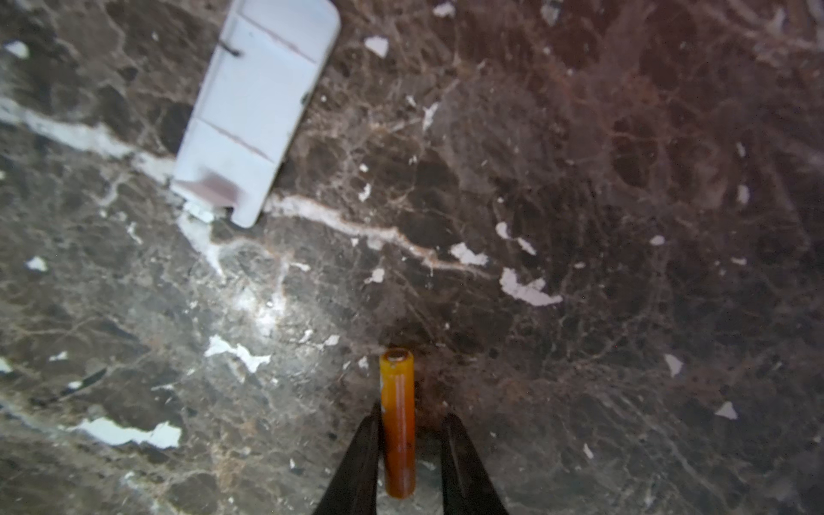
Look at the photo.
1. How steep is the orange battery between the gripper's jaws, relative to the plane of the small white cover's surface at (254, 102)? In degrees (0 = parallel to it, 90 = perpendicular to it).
1°.
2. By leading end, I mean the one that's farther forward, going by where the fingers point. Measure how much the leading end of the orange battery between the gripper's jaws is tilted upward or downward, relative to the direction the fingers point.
Up by 72°.
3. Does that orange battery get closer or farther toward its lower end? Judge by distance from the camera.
Farther.
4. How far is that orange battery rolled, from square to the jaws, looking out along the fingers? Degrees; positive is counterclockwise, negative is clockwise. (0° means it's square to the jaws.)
1
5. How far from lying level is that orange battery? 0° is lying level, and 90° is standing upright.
1°.
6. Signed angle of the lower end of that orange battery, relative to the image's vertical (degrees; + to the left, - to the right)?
-2
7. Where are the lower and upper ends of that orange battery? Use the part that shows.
(401, 499) and (397, 348)
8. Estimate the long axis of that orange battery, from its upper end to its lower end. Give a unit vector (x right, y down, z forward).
(0.02, 0.99, 0.12)
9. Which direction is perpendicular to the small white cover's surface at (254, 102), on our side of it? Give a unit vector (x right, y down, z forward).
(0.05, 0.10, -0.99)
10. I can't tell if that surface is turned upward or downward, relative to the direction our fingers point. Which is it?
Up.
